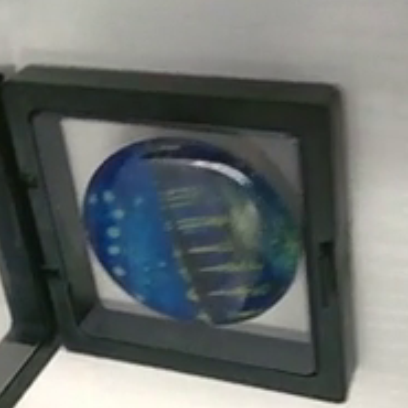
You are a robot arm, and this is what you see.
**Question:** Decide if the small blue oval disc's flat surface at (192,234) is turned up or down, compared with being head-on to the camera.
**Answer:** down

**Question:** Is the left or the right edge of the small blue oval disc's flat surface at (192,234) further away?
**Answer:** left

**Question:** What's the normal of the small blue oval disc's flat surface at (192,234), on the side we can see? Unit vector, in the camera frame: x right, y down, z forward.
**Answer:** [-0.30, 0.45, -0.84]

